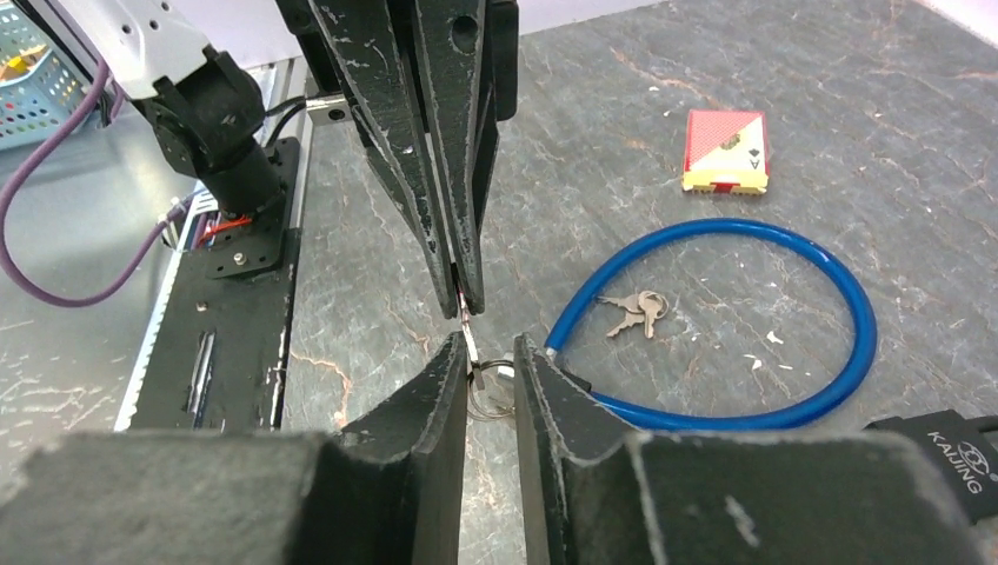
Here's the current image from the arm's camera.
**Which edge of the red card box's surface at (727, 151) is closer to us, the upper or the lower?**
The lower edge.

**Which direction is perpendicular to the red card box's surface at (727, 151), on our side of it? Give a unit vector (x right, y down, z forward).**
[-0.15, -0.60, -0.78]

